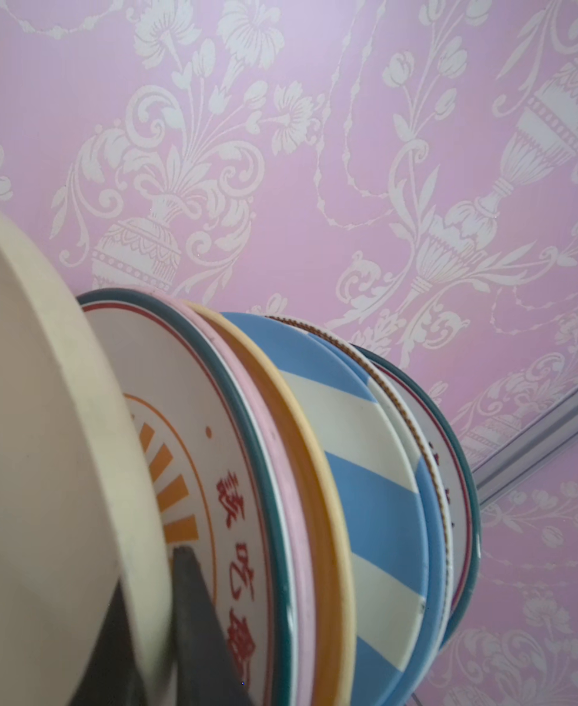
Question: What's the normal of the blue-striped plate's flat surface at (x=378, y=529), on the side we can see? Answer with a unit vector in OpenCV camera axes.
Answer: (-0.41, -0.16, -0.90)

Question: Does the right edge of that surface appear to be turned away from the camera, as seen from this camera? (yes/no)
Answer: No.

